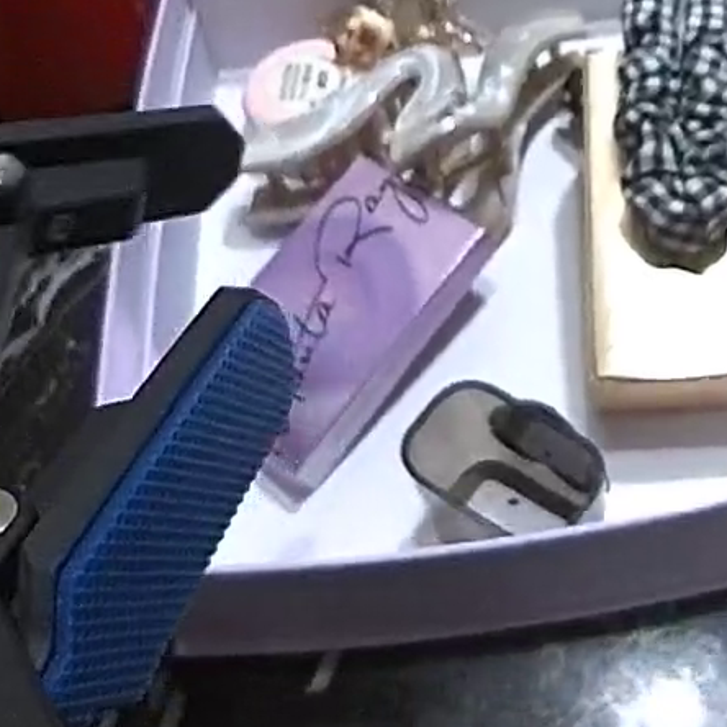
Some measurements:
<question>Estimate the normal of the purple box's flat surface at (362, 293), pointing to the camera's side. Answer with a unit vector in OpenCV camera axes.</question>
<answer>(-0.31, -0.36, -0.88)</answer>
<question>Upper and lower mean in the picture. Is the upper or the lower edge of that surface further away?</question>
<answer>The upper edge.</answer>
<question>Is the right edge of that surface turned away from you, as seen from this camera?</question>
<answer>No.</answer>
